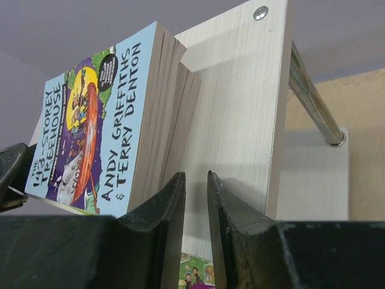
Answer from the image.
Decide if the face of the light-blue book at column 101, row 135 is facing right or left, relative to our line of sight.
Left.
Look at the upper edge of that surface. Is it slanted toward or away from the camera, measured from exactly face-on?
Away from the camera.
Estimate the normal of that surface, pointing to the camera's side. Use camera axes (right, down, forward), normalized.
(-0.65, -0.19, -0.73)
